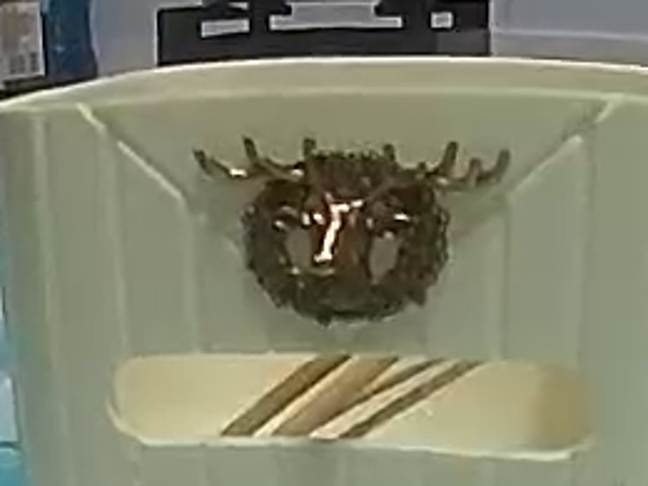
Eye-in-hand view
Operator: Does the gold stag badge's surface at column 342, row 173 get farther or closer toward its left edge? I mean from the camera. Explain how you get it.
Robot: Normal (right, down, forward): (-0.26, 0.15, -0.95)
Result: farther
